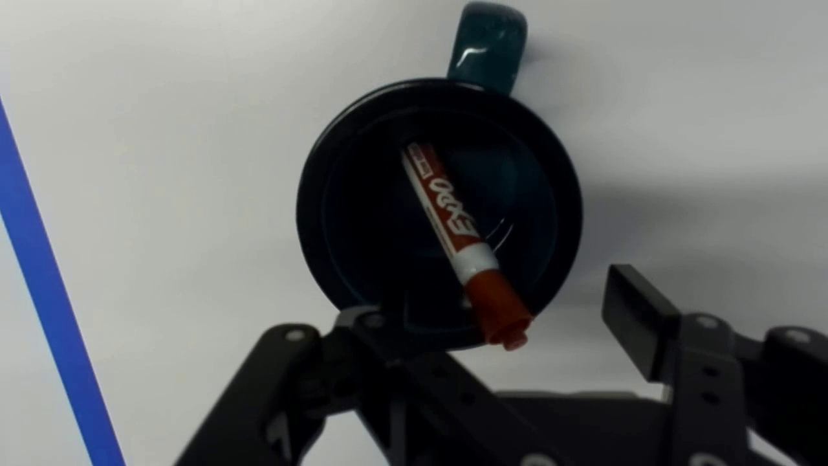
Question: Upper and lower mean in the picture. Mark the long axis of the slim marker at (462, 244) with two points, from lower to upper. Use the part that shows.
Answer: (516, 348) and (411, 144)

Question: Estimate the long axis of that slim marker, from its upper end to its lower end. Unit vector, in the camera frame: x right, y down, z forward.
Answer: (0.35, 0.77, -0.53)

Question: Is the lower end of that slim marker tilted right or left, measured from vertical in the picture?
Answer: right

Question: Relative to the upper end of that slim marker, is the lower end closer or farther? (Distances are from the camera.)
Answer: closer

